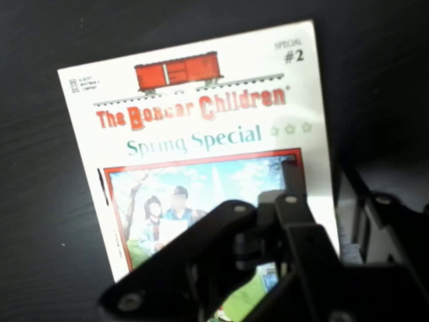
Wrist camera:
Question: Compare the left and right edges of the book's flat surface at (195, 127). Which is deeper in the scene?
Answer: left

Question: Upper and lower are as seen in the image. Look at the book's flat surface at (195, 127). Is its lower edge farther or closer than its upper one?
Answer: farther

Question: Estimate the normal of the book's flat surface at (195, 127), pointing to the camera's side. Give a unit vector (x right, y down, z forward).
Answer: (-0.34, 0.29, -0.90)

